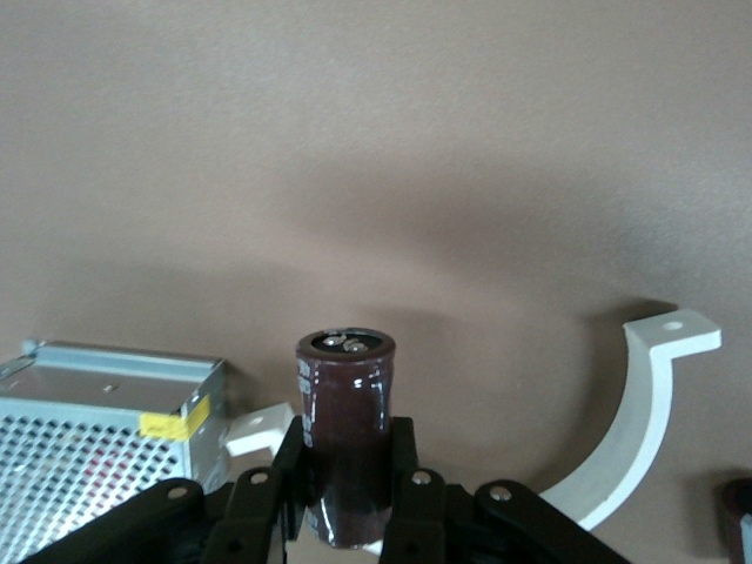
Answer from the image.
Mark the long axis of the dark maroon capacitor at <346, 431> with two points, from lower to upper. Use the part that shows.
<349, 547> and <343, 328>

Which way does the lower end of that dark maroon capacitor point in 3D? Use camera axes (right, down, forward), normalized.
x=0.02, y=0.99, z=0.13

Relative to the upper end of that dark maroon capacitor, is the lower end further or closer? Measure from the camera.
further

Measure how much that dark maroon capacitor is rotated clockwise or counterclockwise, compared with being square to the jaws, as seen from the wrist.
0°

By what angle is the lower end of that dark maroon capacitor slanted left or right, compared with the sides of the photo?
2° right

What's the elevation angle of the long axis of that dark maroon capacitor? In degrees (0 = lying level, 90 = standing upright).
8°

